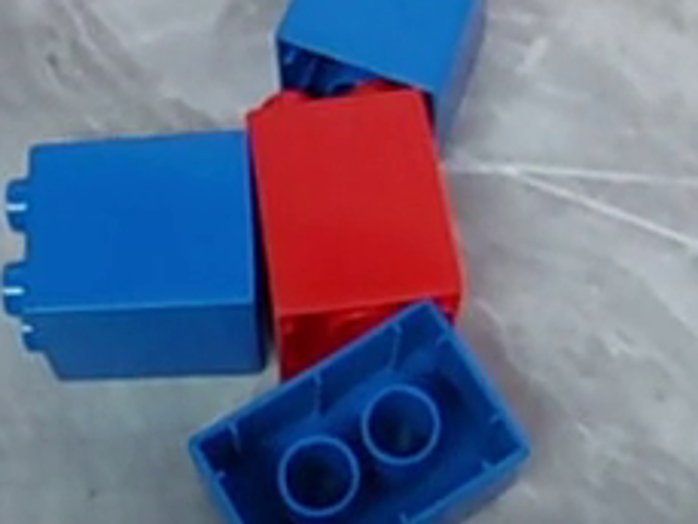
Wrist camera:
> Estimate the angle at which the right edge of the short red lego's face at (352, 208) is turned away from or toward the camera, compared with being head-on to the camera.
1° away from the camera.
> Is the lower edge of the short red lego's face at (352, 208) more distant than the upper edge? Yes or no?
No.
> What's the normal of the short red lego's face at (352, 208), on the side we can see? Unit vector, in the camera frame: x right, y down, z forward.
(0.02, -0.42, -0.91)
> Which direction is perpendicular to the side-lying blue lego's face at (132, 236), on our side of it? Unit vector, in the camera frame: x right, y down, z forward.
(0.02, -0.44, -0.90)
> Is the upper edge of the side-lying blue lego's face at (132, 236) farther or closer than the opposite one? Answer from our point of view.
Farther.
